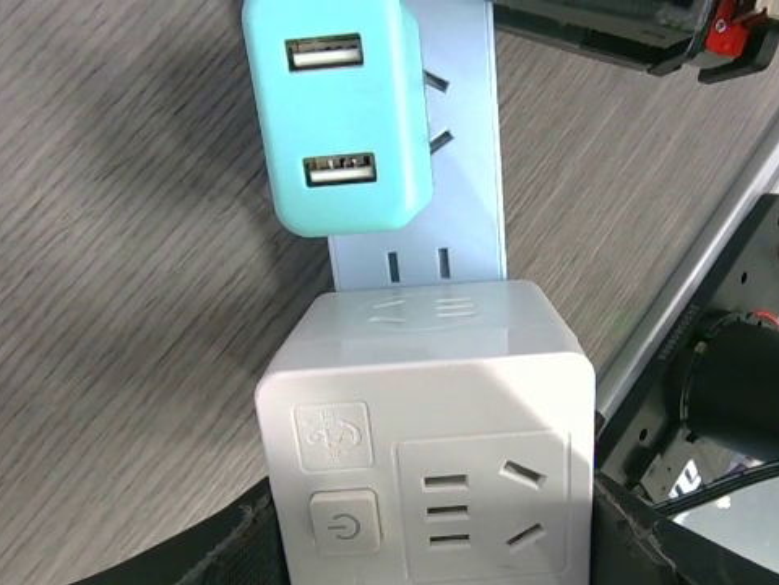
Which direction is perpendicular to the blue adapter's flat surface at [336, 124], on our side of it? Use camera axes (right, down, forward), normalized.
(-0.06, 0.28, -0.96)

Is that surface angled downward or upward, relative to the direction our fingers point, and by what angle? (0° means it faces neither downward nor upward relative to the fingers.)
Upward by 25 degrees

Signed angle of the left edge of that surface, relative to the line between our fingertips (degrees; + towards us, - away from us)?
2

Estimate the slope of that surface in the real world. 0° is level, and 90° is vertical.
37 degrees

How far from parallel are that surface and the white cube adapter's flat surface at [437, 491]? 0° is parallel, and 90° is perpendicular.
6 degrees

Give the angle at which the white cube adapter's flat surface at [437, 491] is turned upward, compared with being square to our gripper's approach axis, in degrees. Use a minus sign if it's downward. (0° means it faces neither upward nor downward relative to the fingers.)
31

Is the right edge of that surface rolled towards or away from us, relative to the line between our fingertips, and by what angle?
Away from us by 2 degrees

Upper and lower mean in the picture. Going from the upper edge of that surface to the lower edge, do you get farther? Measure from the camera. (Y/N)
Y

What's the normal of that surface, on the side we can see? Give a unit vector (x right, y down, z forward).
(-0.06, 0.17, -0.98)

